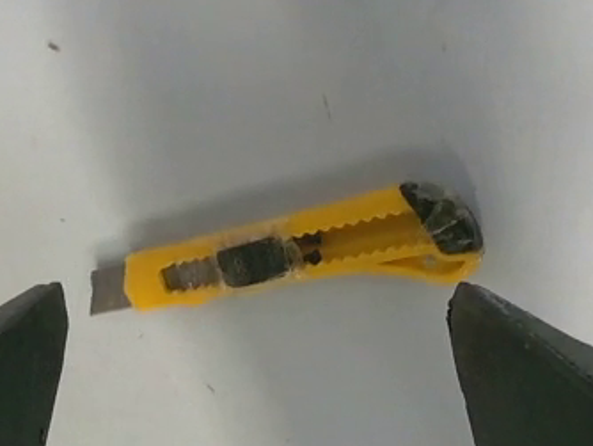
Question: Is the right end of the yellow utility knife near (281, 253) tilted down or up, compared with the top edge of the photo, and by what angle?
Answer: up by 11°

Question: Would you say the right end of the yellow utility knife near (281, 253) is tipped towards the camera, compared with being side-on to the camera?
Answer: yes

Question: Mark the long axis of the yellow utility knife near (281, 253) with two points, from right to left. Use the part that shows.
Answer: (477, 214) and (87, 292)

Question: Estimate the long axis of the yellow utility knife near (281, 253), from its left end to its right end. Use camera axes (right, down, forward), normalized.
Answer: [0.91, -0.20, -0.37]

